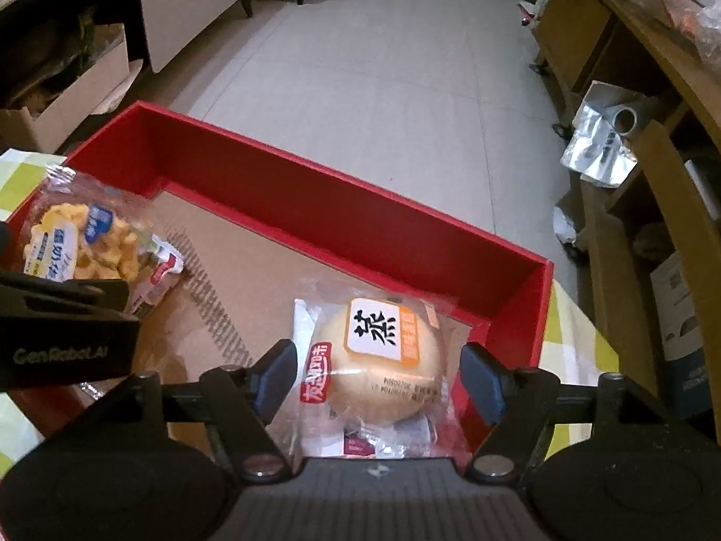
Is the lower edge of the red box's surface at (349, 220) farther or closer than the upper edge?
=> farther
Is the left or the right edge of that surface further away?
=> left
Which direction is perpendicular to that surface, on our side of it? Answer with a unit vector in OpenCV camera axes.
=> [-0.39, 0.73, -0.57]
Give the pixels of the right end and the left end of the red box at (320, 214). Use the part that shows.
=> (559, 315) and (82, 120)
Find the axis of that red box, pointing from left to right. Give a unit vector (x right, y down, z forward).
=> [0.92, 0.39, -0.10]
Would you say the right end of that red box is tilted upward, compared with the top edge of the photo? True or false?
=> false
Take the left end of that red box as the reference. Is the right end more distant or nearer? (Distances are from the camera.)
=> nearer
